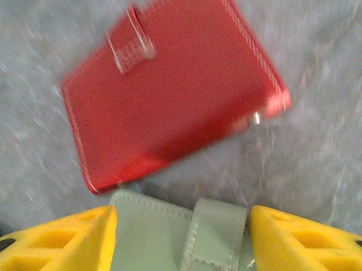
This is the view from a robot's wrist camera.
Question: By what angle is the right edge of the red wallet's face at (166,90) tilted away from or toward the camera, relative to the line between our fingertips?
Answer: 21° toward

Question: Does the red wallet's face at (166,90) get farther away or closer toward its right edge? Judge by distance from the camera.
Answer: closer

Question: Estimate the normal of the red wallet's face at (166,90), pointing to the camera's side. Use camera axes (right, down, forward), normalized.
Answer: (-0.37, -0.03, -0.93)

